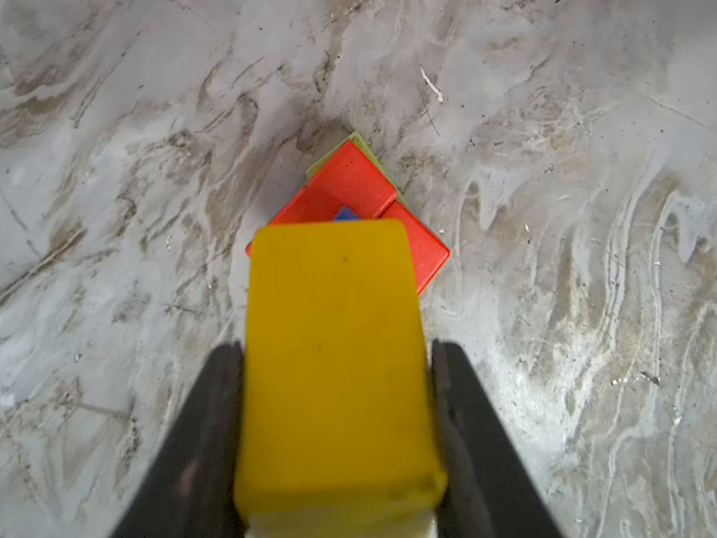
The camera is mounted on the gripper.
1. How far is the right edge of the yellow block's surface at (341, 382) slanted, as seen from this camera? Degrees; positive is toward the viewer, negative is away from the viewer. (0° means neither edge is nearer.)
1
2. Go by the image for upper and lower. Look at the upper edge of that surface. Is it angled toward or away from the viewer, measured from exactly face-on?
away
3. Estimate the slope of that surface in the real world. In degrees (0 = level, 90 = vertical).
44°
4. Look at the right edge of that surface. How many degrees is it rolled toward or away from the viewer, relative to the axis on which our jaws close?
toward by 1°
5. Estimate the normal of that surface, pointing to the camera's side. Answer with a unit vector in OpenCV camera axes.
[0.00, -0.53, -0.85]
